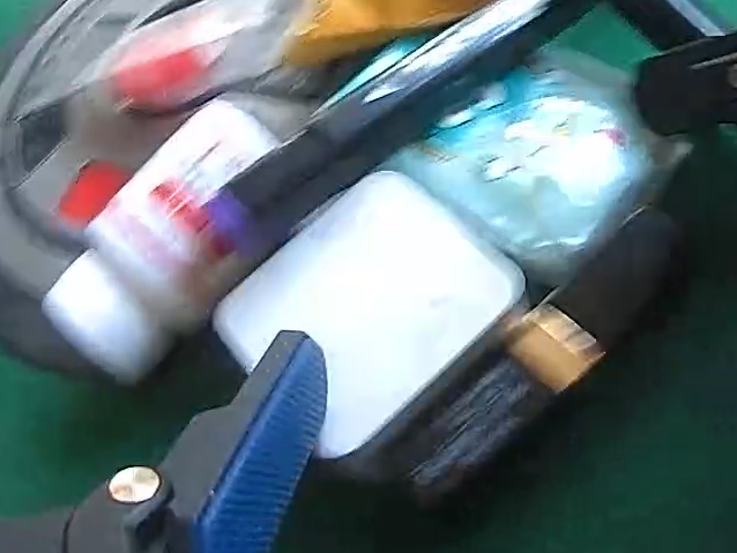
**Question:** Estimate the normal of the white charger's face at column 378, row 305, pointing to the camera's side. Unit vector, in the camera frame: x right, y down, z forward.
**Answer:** (-0.24, -0.47, -0.85)

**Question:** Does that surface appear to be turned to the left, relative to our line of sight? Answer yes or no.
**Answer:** Yes

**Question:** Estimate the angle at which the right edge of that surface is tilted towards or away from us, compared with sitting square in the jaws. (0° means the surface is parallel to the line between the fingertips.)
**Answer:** Towards by 4 degrees

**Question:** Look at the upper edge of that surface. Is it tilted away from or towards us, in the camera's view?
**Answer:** Away

